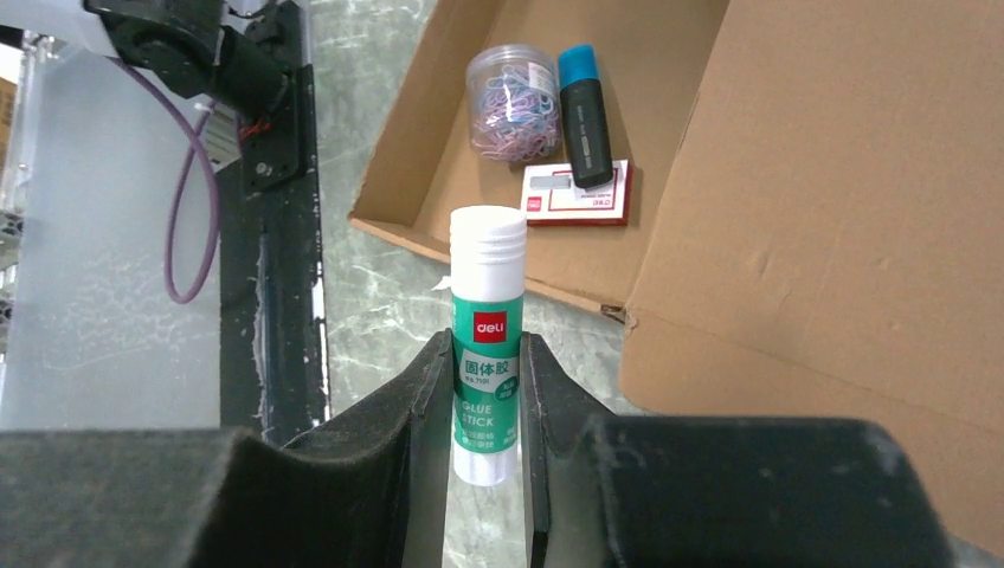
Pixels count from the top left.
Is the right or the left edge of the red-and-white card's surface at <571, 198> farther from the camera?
The left edge
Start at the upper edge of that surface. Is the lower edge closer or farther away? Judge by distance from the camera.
Closer
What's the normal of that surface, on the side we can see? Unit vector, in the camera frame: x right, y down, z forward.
(-0.44, -0.20, -0.88)
